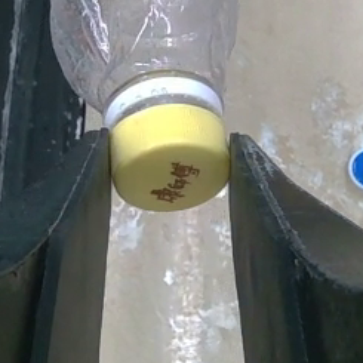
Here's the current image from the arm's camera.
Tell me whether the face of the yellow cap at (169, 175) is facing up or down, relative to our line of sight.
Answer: down
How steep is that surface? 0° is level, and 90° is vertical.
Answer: 61°
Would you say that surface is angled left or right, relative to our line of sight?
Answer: right
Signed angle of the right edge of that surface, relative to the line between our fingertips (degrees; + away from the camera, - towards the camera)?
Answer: 7
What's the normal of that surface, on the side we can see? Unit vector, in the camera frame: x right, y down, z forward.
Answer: (0.13, 0.77, -0.62)
